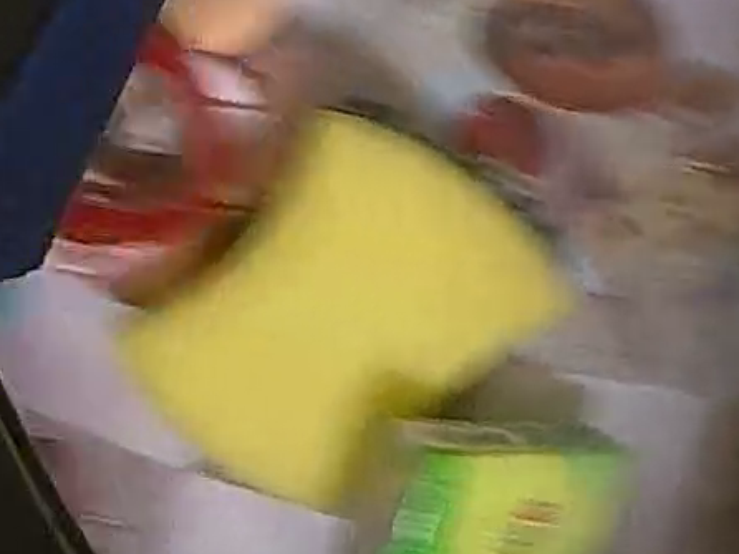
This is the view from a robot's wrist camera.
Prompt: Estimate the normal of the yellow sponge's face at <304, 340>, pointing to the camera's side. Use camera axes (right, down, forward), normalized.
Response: x=0.02, y=0.29, z=-0.96

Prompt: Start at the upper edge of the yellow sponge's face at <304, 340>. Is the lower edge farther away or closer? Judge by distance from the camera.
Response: Farther away

